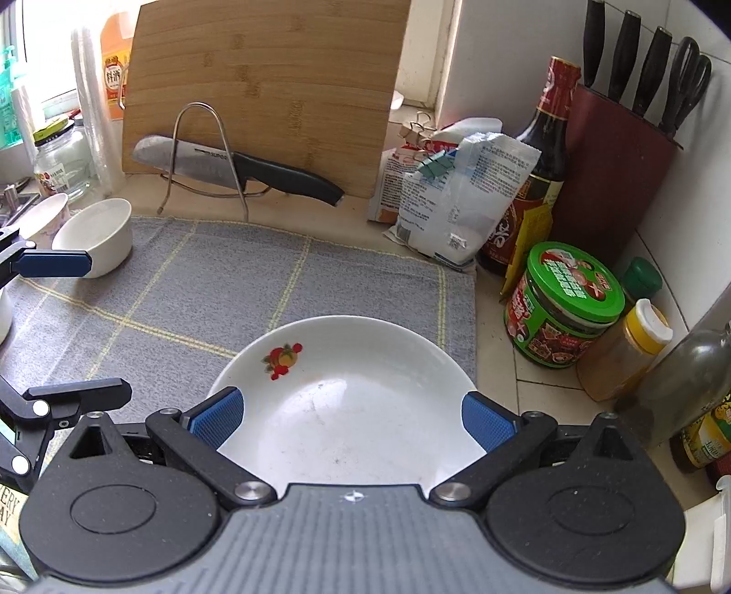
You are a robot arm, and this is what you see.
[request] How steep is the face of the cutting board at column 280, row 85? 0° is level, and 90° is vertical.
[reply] 71 degrees
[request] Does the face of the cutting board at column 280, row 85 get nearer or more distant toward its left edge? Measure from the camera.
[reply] more distant
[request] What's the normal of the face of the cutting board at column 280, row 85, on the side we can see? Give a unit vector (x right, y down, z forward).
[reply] [-0.13, 0.45, -0.88]
